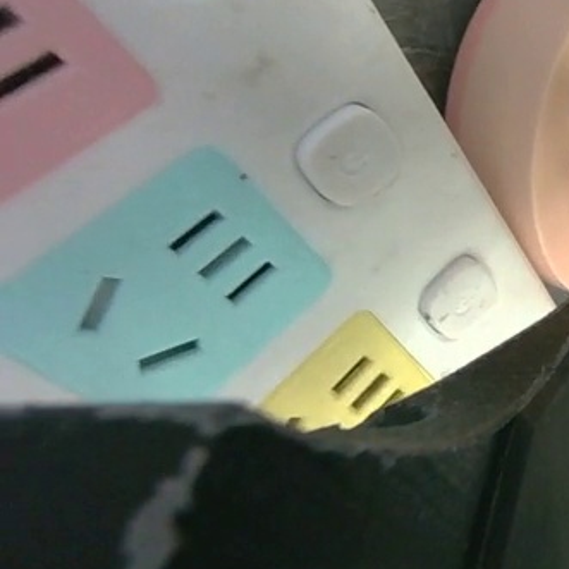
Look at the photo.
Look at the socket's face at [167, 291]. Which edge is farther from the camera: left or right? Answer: Right.
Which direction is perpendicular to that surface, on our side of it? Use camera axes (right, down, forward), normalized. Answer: (0.45, 0.42, -0.79)
